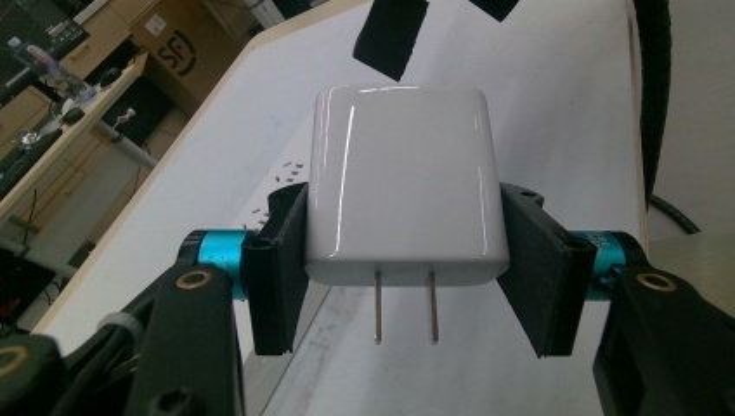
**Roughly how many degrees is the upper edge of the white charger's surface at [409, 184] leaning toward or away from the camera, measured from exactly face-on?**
28° away.

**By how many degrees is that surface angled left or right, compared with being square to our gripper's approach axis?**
3° left.

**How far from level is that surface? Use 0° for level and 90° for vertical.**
31°.

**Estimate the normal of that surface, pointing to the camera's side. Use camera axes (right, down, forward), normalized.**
x=-0.03, y=-0.42, z=-0.91

